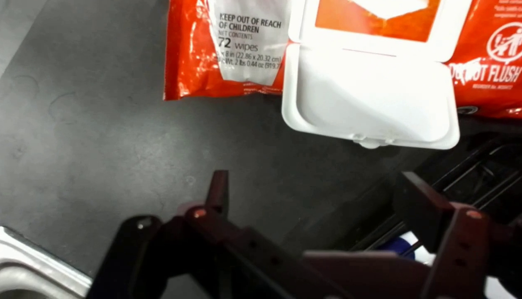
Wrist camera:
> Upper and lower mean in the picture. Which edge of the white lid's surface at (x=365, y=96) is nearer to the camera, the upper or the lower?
The lower edge
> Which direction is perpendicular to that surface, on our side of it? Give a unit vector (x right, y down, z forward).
x=0.06, y=-0.30, z=-0.95
